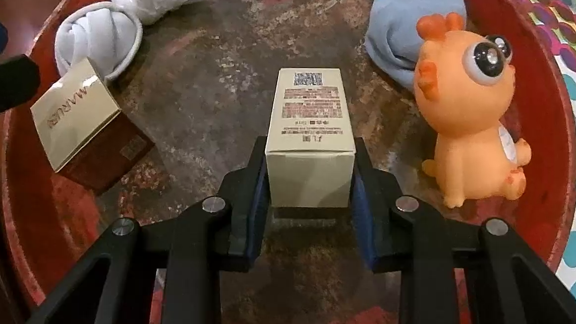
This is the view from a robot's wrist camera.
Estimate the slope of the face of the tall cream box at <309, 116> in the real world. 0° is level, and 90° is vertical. 25 deg
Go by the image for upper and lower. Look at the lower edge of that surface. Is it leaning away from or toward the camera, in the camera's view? toward
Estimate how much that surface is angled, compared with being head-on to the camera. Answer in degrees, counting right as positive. -3
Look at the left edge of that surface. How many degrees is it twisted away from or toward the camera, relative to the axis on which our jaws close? away by 2 deg
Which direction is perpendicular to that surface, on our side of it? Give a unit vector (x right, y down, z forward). [-0.08, -0.66, -0.75]
